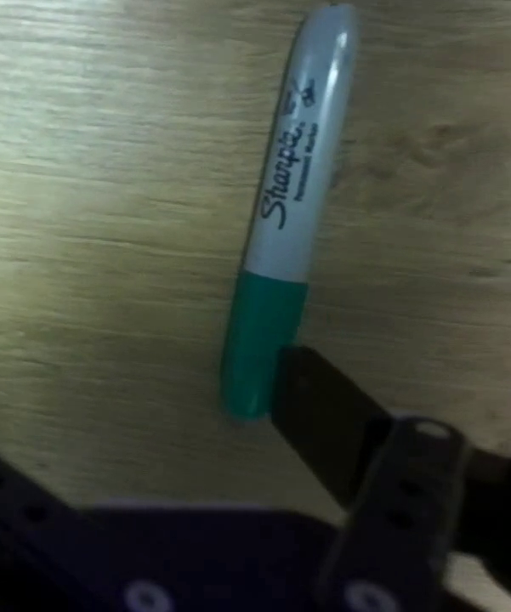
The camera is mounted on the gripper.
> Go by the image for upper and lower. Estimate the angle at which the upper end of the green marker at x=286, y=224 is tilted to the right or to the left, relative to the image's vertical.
To the right by 13°
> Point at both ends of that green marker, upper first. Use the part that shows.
x=335, y=4 and x=243, y=417
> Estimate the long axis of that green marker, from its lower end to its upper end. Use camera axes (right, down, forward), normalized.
[0.19, -0.97, -0.16]
